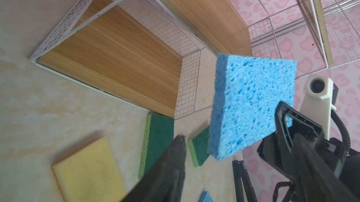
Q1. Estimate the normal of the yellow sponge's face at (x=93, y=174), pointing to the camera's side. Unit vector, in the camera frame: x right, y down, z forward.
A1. (0.74, -0.23, -0.64)

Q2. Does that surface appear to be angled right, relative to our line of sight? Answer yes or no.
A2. Yes.

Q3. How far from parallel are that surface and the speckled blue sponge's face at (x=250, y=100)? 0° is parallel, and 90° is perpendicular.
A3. 34 degrees.

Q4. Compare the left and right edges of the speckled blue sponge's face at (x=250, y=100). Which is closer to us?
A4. Left.

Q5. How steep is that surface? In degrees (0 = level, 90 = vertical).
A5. 33 degrees.

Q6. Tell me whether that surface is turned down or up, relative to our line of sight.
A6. Down.

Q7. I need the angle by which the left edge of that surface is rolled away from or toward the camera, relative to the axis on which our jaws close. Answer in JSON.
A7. {"direction": "toward", "degrees": 46}

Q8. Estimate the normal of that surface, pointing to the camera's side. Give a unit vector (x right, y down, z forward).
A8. (0.50, 0.28, -0.82)

